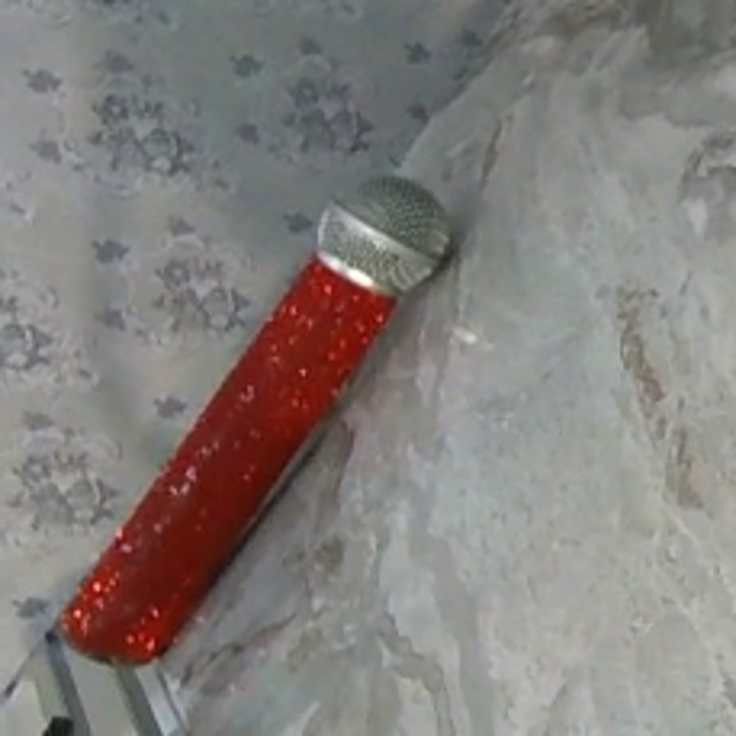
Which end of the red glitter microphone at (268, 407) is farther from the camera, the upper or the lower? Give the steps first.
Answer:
Ends: lower (98, 658); upper (418, 186)
Axis, upper to lower (right, down, forward): (-0.50, 0.84, 0.19)
Result: lower
